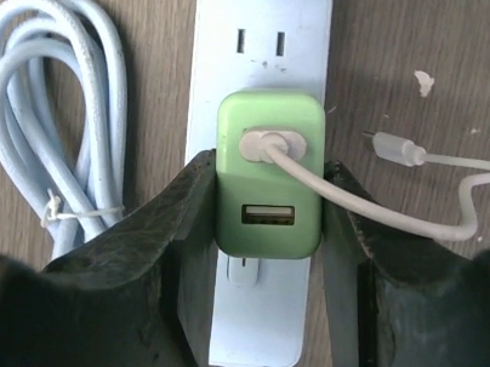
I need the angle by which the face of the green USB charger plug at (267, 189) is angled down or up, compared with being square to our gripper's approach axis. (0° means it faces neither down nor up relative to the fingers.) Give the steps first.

Normal (right, down, forward): x=-0.11, y=0.24, z=-0.97
Fingers: x=0.04, y=-0.85, z=0.52
Result: Up by 44°.

